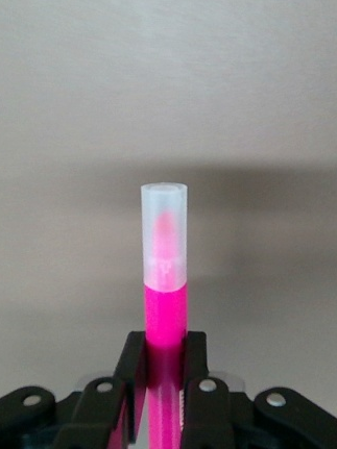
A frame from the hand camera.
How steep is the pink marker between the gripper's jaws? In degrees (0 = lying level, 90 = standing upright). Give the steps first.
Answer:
Ends: upper (165, 183); lower (164, 448)
Axis, lower to upper (right, down, forward): [0.00, -0.98, -0.20]
Up: [-0.08, 0.31, -0.95]
Result: 7 degrees
